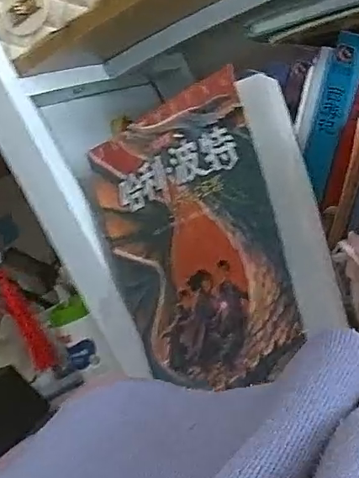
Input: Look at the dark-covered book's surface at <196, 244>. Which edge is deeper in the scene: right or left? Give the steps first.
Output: Normal (right, down, forward): (-0.72, 0.13, -0.68)
Result: the left edge
